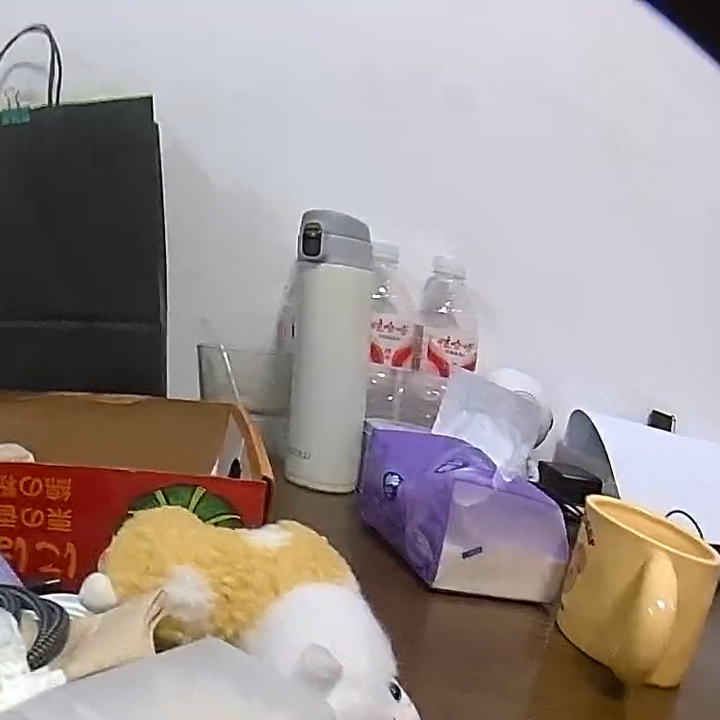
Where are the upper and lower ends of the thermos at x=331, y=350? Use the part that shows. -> x=339, y=212 and x=314, y=489
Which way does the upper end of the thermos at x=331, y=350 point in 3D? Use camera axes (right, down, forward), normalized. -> [0.16, -0.98, -0.09]
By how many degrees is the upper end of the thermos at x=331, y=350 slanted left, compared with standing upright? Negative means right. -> -2
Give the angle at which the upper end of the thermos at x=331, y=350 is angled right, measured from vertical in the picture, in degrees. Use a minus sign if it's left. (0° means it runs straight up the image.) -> 5
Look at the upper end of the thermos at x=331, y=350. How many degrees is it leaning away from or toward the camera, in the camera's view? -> 5 degrees toward the camera
